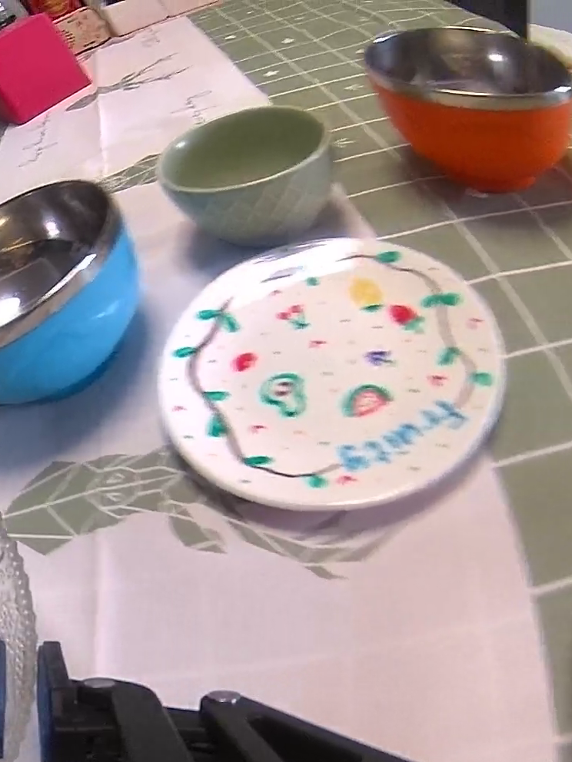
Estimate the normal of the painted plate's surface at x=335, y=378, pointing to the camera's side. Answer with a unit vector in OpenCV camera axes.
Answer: x=-0.21, y=-0.66, z=-0.72
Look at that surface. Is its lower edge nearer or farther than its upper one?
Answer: Nearer.
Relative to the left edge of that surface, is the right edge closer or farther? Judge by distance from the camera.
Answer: Closer.
